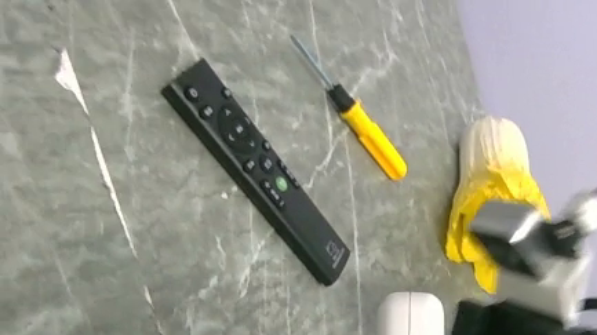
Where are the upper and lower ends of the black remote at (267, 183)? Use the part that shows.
(180, 73) and (341, 276)

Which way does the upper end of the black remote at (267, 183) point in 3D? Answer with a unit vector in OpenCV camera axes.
x=-0.57, y=-0.78, z=-0.24

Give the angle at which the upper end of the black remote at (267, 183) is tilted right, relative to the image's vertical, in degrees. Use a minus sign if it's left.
-38

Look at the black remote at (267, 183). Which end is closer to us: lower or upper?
Upper

